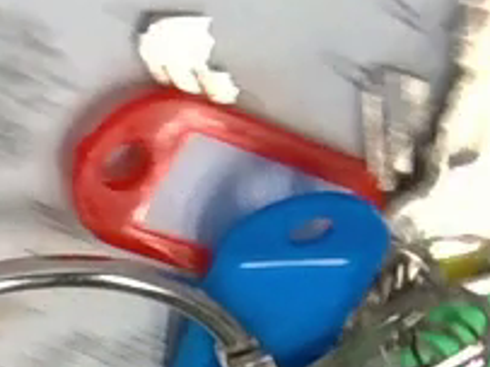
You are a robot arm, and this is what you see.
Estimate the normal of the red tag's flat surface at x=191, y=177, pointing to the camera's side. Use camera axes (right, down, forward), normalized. x=0.47, y=0.40, z=-0.78
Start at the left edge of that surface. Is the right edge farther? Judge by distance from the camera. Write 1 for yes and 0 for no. 1
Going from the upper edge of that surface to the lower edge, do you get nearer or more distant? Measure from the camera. more distant
